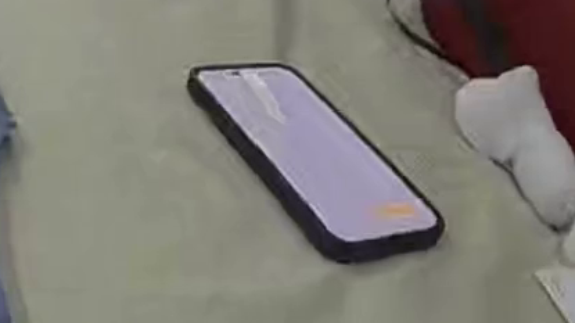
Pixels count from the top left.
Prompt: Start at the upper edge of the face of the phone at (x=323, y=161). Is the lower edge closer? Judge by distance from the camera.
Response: yes

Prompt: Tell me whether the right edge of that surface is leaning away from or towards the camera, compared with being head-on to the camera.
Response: away

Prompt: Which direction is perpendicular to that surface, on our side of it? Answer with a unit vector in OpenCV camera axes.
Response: x=0.30, y=-0.82, z=-0.49

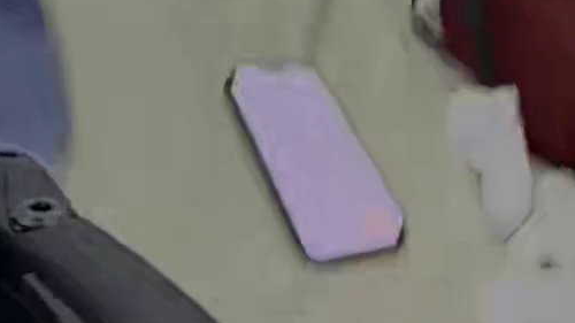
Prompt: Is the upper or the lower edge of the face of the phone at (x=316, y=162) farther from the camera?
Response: upper

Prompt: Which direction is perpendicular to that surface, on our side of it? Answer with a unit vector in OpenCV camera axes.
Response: x=0.38, y=-0.66, z=-0.65

